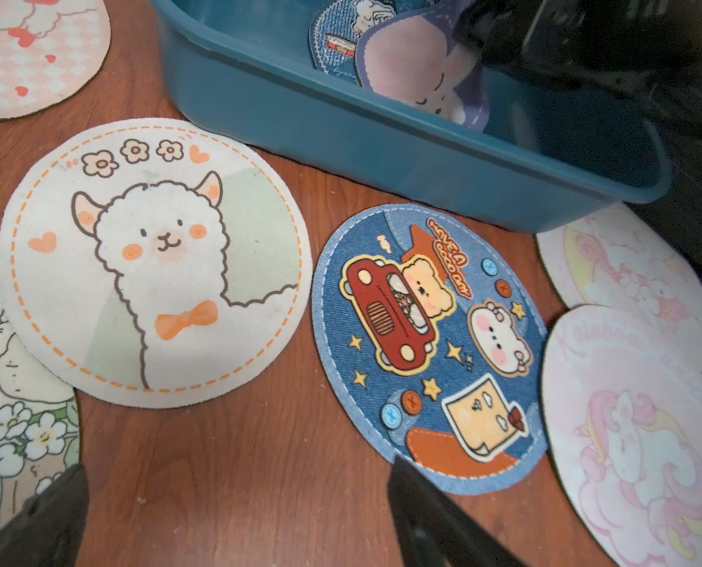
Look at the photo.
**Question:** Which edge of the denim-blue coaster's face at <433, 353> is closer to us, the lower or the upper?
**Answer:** The lower edge

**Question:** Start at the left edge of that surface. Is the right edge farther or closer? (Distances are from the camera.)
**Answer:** Farther

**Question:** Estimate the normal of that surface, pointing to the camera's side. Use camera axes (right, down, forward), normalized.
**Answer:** (0.51, -0.37, -0.78)

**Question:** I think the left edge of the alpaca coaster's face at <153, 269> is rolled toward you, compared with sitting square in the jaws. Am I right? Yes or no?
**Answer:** Yes

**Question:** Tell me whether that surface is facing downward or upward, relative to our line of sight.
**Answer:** Upward

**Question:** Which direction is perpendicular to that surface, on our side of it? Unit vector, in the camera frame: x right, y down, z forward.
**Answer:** (0.50, -0.37, -0.79)

